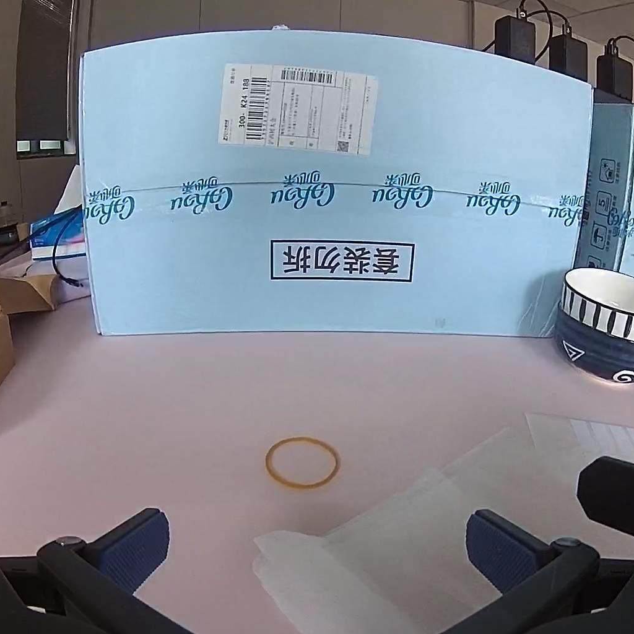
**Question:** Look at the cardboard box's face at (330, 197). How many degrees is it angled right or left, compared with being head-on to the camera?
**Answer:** 6 degrees right

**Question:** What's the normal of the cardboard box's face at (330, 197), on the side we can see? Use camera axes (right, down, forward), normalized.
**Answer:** (0.07, 0.34, -0.94)

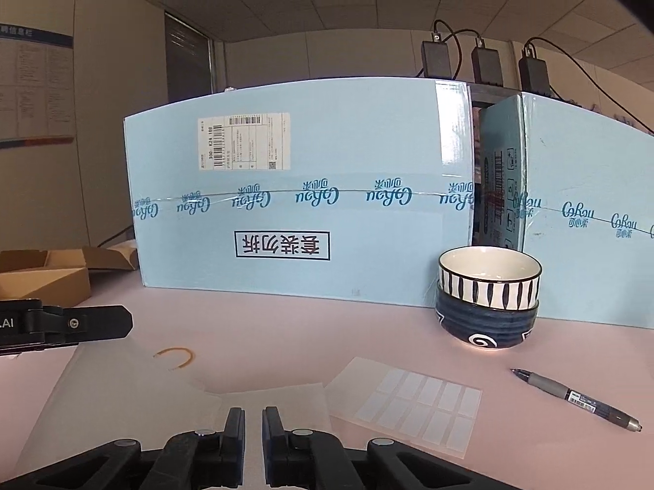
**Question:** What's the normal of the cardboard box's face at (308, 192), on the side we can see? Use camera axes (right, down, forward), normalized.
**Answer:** (-0.20, 0.20, -0.96)

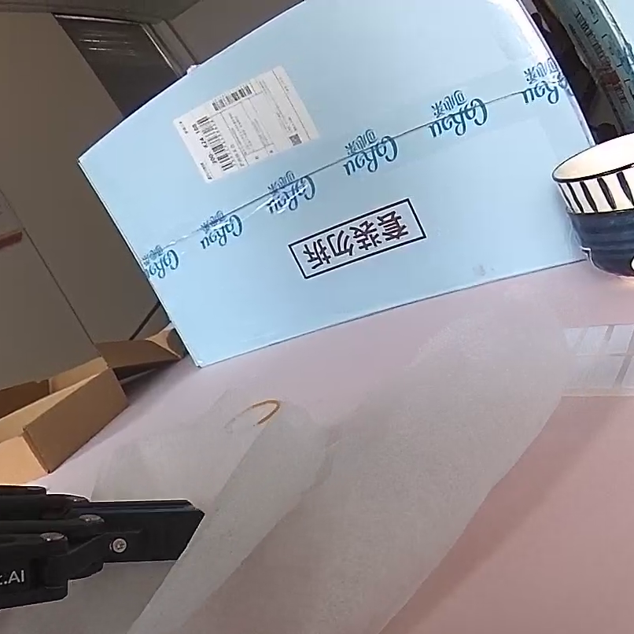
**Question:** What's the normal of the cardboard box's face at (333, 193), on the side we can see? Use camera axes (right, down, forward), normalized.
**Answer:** (-0.36, 0.34, -0.87)

